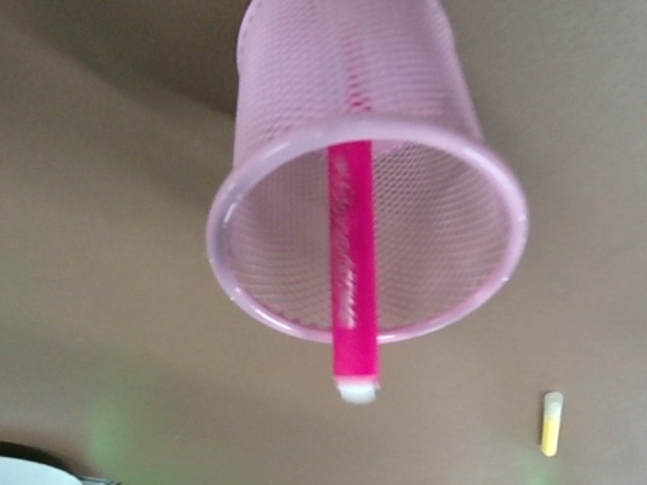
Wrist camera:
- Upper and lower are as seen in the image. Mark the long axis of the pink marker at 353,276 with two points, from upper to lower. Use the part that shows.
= 347,141 and 359,403
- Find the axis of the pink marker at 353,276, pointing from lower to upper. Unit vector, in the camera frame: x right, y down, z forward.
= [-0.04, -1.00, 0.06]
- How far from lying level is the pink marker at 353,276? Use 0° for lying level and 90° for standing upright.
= 50 degrees
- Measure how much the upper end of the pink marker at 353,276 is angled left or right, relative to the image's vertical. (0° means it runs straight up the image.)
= 3 degrees left
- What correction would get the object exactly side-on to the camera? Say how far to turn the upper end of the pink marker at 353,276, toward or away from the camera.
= 0 degrees
